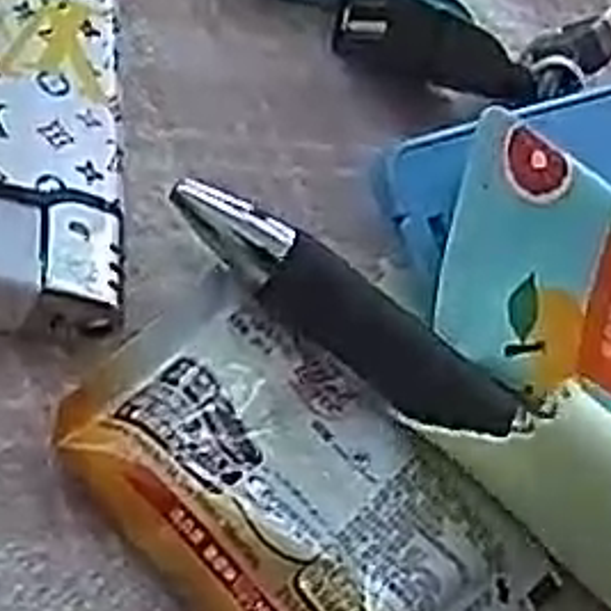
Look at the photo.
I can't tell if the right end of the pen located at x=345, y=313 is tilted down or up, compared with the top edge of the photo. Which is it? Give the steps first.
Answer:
Ends: right x=511, y=445; left x=172, y=190
Result: down
